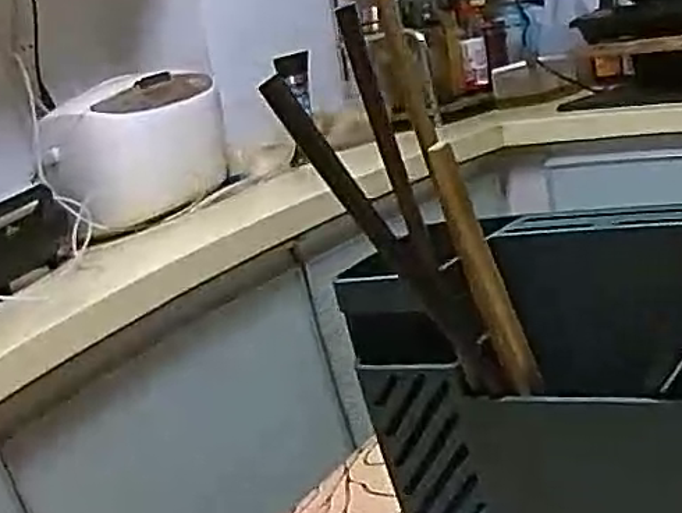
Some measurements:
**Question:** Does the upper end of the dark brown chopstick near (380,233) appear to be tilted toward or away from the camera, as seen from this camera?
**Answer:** toward

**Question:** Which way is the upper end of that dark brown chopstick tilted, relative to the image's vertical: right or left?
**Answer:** left

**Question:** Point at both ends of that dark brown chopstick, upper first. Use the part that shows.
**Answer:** (267,79) and (502,384)

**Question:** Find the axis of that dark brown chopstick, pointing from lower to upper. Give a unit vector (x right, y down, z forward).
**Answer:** x=-0.62, y=-0.72, z=-0.30

